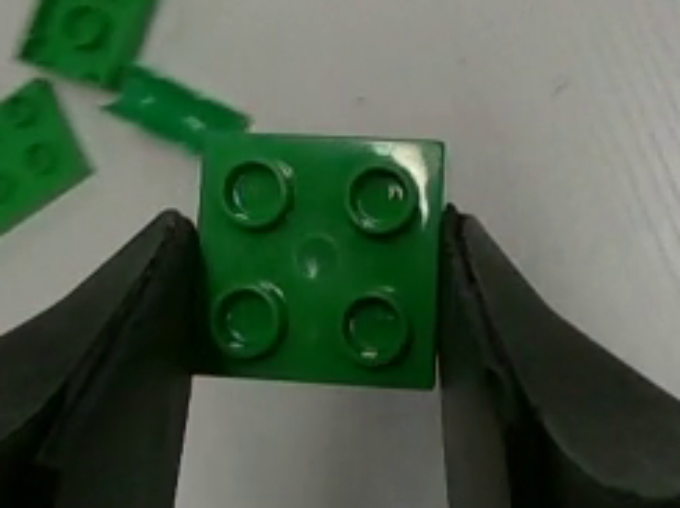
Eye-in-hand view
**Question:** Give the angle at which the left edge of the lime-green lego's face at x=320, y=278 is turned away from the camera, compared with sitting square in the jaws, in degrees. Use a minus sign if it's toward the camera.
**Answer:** 4

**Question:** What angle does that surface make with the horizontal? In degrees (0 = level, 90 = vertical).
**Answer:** 15°.

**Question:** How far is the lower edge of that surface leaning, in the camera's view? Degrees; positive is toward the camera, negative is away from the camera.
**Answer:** -4

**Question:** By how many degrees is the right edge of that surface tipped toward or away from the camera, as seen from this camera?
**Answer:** 7° toward the camera.

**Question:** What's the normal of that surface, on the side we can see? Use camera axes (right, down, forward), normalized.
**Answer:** [-0.10, 0.05, -0.99]

